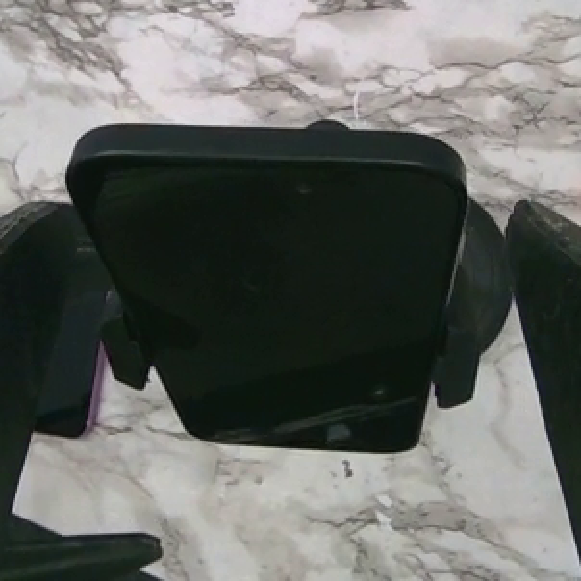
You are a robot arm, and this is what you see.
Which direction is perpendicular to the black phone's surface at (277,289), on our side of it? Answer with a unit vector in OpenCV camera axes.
x=-0.07, y=0.84, z=-0.54
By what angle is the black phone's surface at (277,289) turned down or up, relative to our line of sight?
Down by 57°.
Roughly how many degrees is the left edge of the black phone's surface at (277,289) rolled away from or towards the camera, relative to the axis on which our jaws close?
Away by 3°.
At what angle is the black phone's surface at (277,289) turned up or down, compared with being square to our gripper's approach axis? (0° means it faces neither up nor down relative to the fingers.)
Up by 5°.
